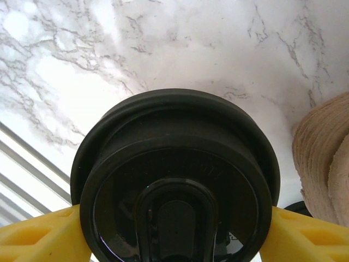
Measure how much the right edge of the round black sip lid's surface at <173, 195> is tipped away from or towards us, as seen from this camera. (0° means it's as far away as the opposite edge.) Towards by 1°.
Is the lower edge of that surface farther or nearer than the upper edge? Farther.
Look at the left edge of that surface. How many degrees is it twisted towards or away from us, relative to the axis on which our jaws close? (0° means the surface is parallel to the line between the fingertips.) 0°.
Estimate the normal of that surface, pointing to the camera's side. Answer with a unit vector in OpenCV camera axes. (-0.01, 0.24, -0.97)
